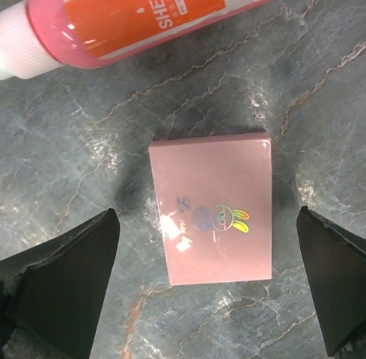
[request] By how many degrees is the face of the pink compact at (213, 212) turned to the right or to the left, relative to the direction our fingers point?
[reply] Right by 1°
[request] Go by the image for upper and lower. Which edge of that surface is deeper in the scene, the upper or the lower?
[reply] Lower
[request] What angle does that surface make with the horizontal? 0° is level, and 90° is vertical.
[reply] 1°
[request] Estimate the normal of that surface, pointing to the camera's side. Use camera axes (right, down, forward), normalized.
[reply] x=-0.07, y=0.37, z=-0.93
